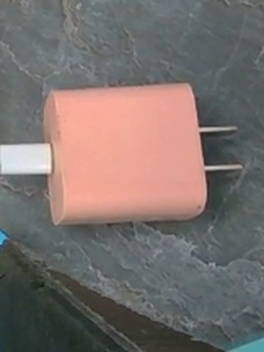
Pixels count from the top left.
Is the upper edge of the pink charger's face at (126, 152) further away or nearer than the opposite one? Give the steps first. Normal (right, down, forward): [0.23, -0.21, -0.95]
Result: Further away.
